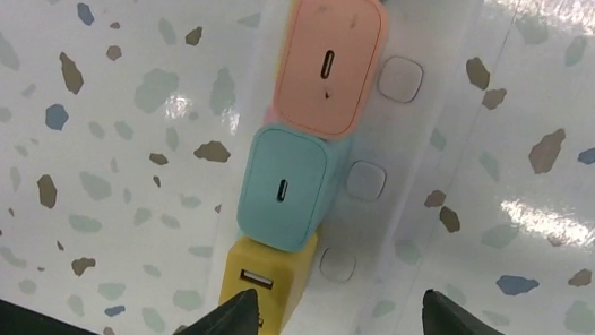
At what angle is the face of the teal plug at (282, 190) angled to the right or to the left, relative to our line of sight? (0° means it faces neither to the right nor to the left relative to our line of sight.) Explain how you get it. Normal (right, down, forward): (-0.19, 0.21, -0.96)
Result: 13° left
